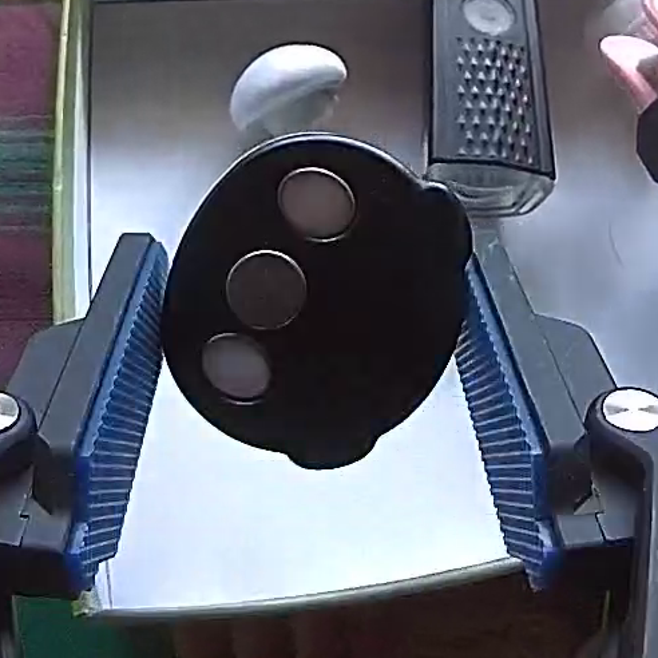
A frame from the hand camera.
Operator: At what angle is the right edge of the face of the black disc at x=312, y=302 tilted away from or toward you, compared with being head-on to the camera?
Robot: Toward me by 4 degrees
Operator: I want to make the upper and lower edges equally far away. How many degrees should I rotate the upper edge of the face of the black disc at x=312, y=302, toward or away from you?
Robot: Turn it away from me by 9 degrees
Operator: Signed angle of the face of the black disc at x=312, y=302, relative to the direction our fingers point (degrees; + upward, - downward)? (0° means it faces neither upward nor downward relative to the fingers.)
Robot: 25
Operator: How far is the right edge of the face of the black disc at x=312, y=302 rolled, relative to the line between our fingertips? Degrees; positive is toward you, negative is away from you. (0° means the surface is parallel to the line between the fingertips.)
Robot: 5
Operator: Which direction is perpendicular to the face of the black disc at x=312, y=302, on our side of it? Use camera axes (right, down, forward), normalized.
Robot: (-0.05, 0.18, -0.98)
